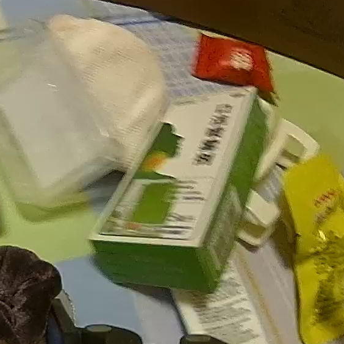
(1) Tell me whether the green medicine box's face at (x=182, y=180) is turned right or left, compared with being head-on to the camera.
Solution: left
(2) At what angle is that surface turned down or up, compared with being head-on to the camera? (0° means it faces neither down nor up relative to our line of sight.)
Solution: up by 51°
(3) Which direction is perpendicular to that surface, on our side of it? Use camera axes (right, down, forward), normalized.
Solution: x=-0.32, y=-0.75, z=-0.58
